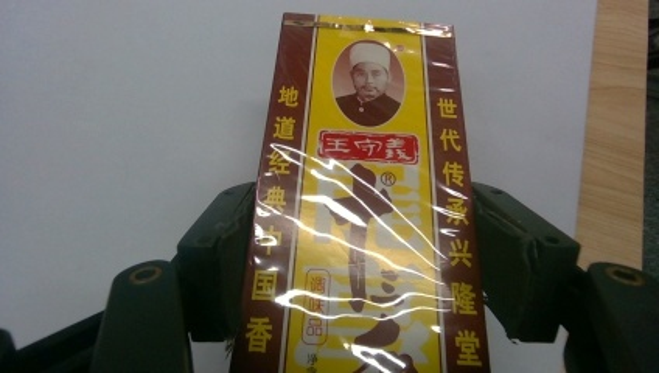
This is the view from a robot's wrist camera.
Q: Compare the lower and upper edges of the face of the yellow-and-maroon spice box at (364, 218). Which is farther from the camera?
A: the upper edge
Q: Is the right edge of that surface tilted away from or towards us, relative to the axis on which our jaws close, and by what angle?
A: away from us by 1 degree
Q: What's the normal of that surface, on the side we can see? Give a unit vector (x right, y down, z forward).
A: [0.02, -0.37, -0.93]
